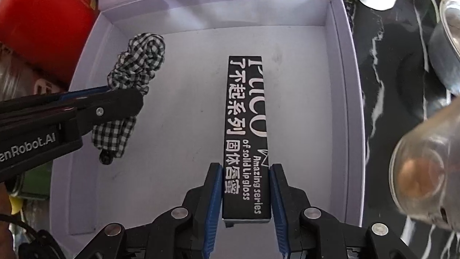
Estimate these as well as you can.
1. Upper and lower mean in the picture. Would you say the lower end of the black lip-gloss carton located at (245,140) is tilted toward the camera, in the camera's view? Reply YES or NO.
YES
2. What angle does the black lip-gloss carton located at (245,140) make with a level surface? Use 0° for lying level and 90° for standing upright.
15 degrees.
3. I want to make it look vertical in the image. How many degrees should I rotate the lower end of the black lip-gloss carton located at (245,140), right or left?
0 degrees.
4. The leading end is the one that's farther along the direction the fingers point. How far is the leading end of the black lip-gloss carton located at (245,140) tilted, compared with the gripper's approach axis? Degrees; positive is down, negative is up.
-42
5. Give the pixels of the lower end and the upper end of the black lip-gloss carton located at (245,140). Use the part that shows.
(245,225) and (246,55)
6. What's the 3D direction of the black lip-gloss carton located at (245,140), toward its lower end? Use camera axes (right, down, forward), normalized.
(-0.04, 0.88, -0.47)
